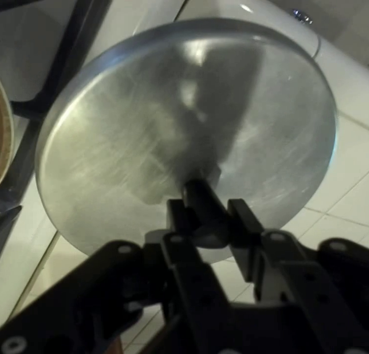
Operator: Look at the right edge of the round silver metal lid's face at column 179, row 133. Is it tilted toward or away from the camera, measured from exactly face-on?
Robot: away
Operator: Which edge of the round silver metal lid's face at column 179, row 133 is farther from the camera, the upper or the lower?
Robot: lower
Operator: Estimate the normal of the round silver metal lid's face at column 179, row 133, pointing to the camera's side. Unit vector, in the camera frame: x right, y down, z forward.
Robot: [0.20, 0.62, -0.76]
